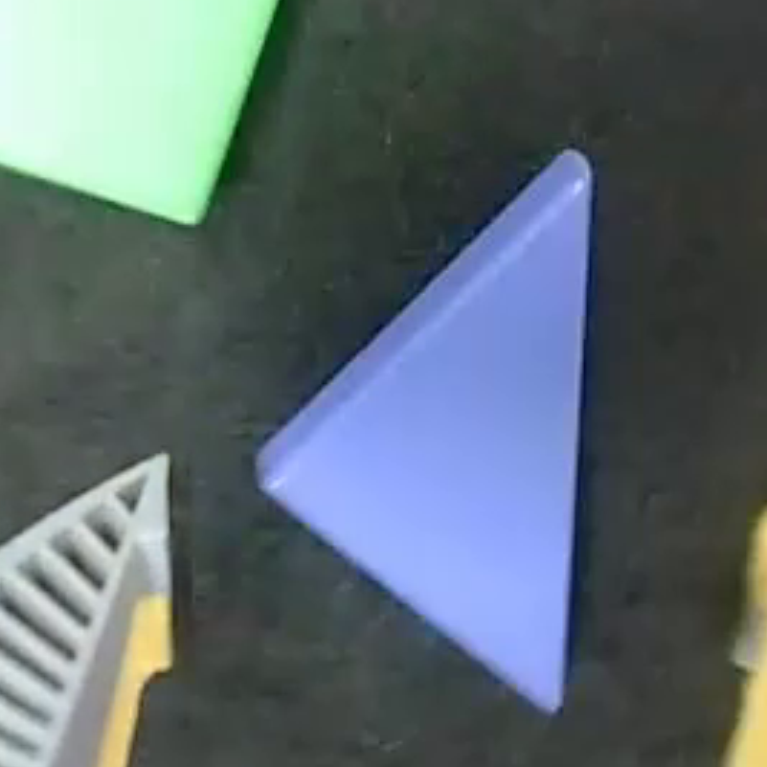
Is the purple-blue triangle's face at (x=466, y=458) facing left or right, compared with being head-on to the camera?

right

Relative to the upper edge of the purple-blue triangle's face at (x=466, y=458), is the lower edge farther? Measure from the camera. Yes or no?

yes

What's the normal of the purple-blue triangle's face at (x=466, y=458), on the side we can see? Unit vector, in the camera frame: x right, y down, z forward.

(0.16, 0.37, -0.91)

